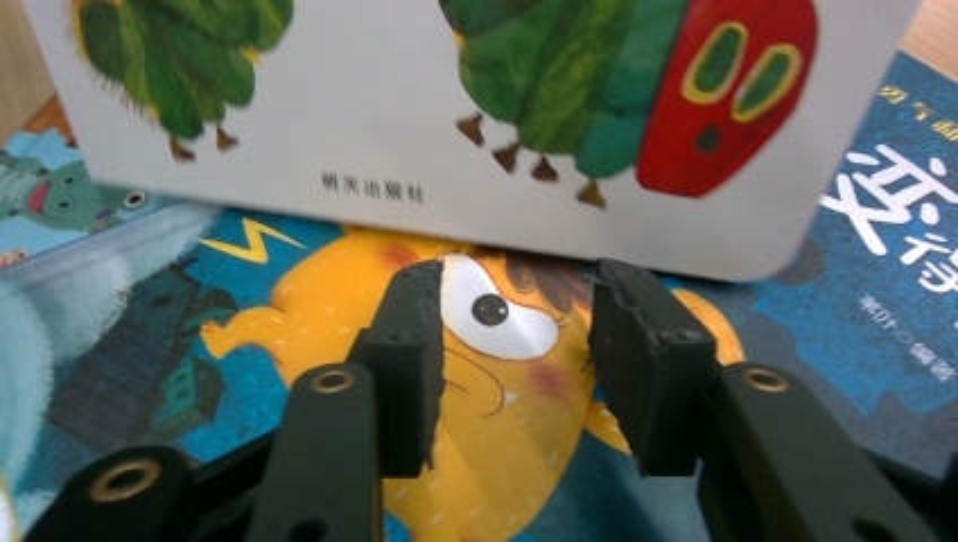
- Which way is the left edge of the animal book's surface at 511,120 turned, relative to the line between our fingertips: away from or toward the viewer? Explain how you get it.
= Normal (right, down, forward): x=-0.16, y=0.51, z=-0.85
Line between the fingertips: x=1.00, y=0.01, z=0.01
Result: away
